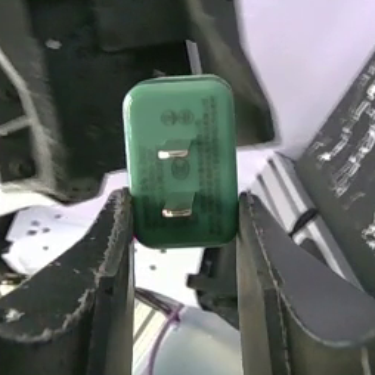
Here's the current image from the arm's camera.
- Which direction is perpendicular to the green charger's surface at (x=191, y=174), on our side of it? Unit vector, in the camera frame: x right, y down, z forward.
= x=-0.03, y=0.19, z=-0.98
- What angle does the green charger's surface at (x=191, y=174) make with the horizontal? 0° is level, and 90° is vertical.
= 74 degrees.
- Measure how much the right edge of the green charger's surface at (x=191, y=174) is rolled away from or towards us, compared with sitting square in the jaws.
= 1 degree towards.
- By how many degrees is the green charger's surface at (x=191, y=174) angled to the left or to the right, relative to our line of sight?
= 2 degrees left.
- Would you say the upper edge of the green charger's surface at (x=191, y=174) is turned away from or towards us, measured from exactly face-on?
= Towards.
